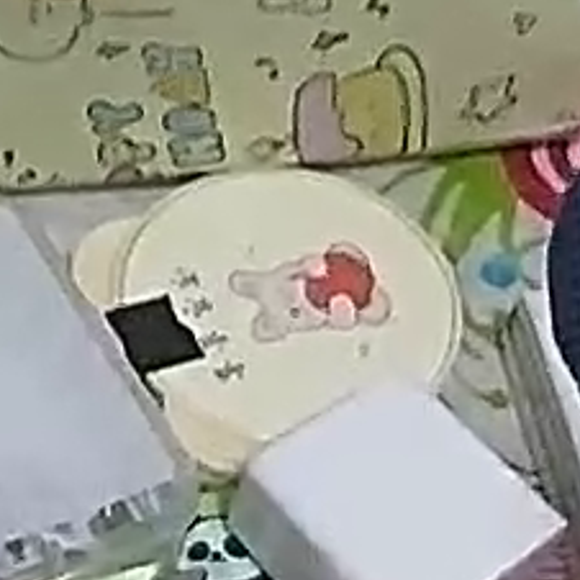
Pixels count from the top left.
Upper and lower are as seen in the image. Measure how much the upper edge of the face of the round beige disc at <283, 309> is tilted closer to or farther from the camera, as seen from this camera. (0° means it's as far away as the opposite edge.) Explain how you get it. Normal (right, down, forward): (0.19, -0.60, -0.78)
Result: Farther from the camera by 37°
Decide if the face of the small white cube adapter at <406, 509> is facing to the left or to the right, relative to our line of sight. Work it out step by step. Normal (right, down, forward): (0.14, -0.61, -0.78)
Result: To the right
